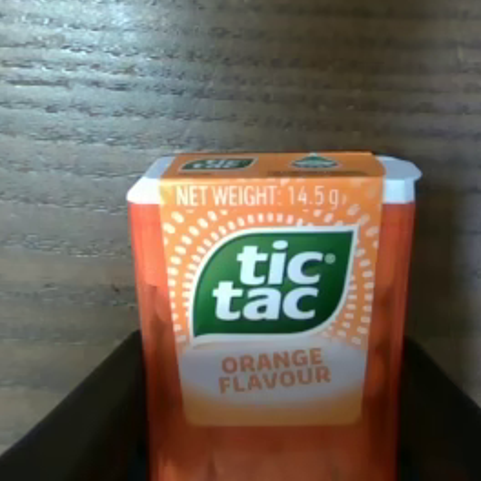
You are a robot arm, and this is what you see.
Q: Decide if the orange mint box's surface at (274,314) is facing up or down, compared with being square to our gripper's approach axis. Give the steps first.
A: Normal (right, down, forward): x=-0.04, y=0.28, z=-0.96
Fingers: x=0.09, y=-0.57, z=0.81
Result: Up
